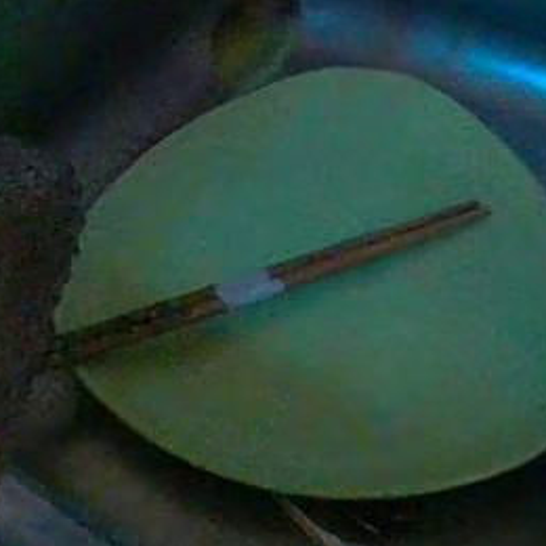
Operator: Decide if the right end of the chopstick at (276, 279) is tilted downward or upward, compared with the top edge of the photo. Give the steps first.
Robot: Ends: right (487, 206); left (57, 354)
Result: Upward.
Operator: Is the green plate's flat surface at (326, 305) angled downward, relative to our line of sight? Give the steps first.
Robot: Normal (right, down, forward): (-0.05, -0.57, -0.82)
Result: No.
